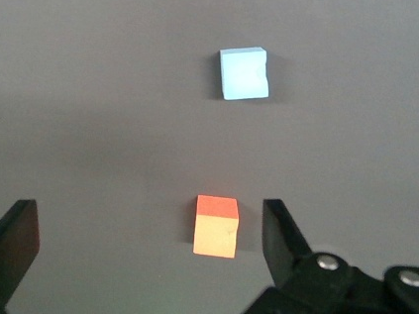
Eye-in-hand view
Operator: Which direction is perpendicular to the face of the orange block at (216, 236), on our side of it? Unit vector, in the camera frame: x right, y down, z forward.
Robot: [-0.02, 0.34, -0.94]
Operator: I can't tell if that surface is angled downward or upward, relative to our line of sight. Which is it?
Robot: Down.
